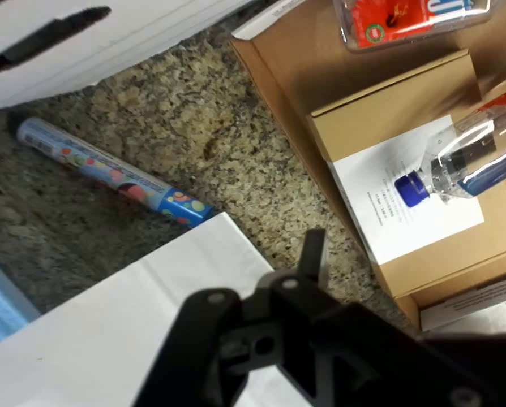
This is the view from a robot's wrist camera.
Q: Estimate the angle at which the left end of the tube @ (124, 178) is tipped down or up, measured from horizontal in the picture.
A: 28 degrees up
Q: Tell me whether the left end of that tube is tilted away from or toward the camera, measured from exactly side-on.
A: Away
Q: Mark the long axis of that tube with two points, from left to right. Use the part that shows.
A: (19, 122) and (209, 223)
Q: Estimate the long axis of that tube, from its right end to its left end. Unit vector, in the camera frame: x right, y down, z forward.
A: (-0.86, -0.49, 0.10)
